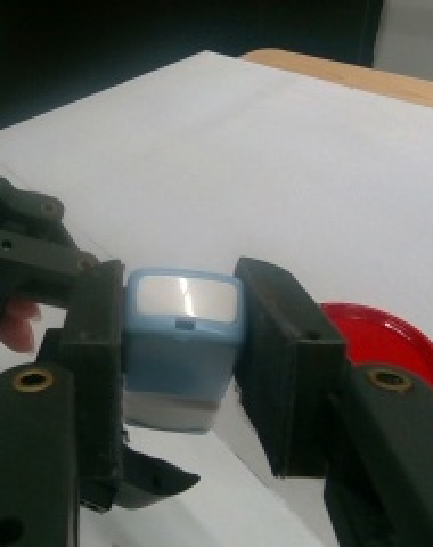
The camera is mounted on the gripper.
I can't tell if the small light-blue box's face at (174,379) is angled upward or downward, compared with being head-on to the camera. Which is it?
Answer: Down.
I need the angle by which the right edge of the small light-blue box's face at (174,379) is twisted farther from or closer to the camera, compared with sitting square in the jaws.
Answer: 0°.
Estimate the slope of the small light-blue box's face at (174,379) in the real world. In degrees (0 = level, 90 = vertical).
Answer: 88°.
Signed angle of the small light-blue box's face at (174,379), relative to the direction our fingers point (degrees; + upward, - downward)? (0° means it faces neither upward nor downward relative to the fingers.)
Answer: -20
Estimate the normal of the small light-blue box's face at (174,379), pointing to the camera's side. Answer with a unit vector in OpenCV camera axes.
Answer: [0.12, 0.62, -0.77]
